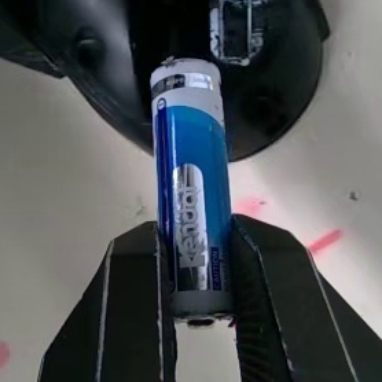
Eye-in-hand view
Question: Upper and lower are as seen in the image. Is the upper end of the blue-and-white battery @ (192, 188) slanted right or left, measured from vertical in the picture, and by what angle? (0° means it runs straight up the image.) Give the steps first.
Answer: Ends: upper (182, 58); lower (202, 317)
Result: 4 degrees left

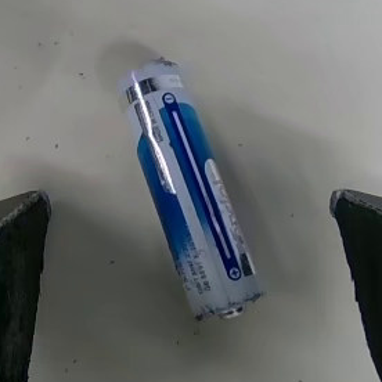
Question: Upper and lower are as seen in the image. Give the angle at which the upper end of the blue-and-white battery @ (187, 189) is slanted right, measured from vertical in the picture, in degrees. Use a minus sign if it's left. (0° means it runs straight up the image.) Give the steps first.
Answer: Ends: upper (146, 64); lower (230, 318)
Result: -18

